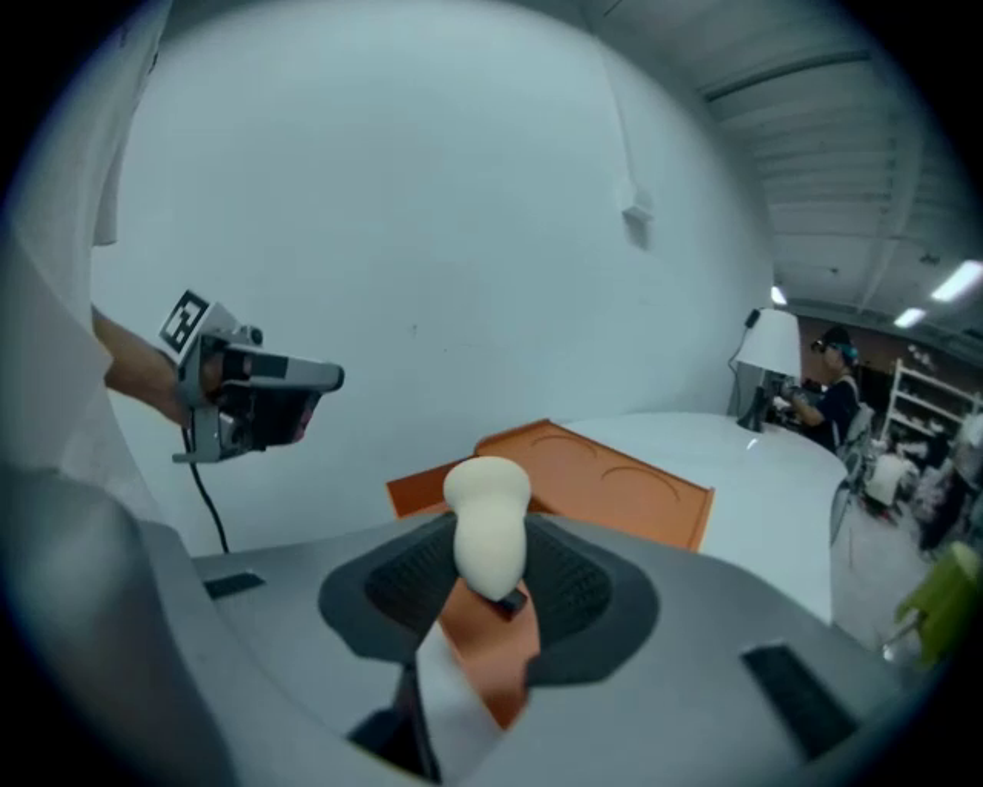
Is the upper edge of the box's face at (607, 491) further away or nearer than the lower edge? further away
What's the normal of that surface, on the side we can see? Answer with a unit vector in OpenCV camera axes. [0.01, -0.95, -0.30]
